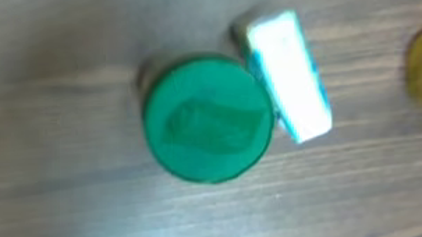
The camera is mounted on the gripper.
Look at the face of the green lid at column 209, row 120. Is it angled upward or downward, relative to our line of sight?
down
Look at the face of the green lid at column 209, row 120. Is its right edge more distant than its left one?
yes
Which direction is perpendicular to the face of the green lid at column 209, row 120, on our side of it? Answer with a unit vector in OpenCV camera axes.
(0.19, 0.25, -0.95)
